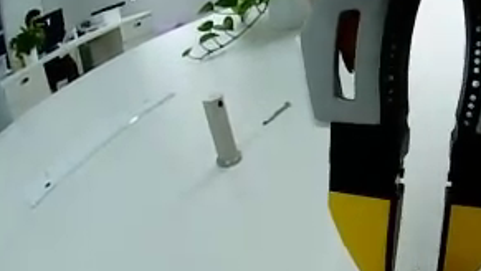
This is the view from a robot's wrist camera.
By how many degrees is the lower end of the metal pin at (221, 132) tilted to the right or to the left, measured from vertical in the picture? right by 16 degrees
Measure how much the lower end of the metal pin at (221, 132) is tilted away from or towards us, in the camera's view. away by 23 degrees
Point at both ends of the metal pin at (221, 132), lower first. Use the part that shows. (231, 166) and (212, 98)
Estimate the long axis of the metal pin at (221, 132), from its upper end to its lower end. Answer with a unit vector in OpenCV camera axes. [0.25, 0.88, 0.41]
